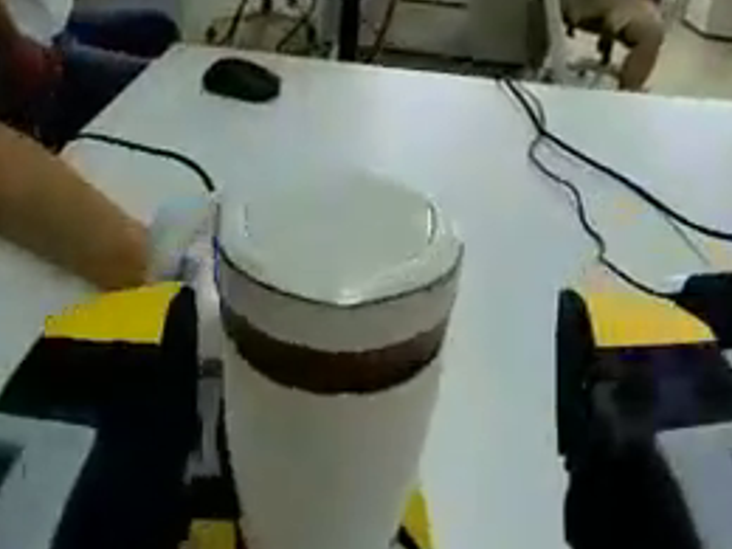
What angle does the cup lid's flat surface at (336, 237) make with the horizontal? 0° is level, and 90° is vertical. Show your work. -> Normal (right, down, forward): [0.08, -0.74, -0.67]
Up: [0.10, -0.75, -0.65]
Result: 2 degrees.
